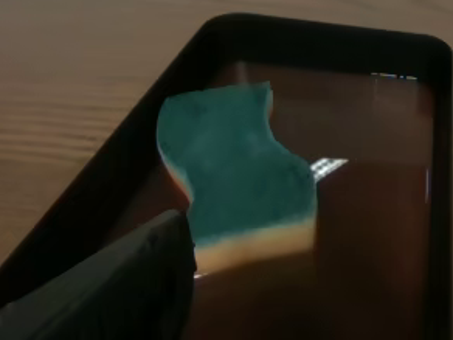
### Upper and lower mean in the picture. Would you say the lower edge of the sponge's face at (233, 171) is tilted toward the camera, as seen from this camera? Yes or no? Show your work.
Normal (right, down, forward): x=-0.16, y=-0.66, z=-0.73
Result: Yes

